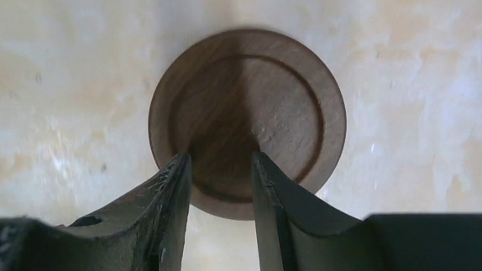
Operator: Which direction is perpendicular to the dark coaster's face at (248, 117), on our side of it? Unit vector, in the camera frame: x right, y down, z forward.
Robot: (0.02, 0.34, -0.94)
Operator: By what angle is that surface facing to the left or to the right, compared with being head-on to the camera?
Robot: 3° to the right.
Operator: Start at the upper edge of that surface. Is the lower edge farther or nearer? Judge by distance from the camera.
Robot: Farther.
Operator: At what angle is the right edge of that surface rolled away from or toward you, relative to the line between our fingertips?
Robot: 1° toward me.
